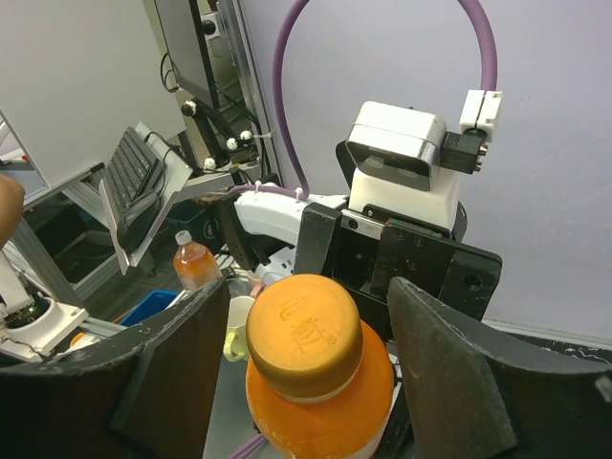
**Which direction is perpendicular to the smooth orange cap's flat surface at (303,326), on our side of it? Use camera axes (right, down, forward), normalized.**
[-0.15, -0.62, -0.77]

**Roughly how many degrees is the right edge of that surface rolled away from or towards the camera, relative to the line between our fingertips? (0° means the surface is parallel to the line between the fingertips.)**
Towards by 8°

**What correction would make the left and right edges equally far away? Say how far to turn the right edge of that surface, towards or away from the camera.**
Turn it away from the camera by 10°

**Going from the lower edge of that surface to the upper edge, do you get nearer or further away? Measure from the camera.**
Further away

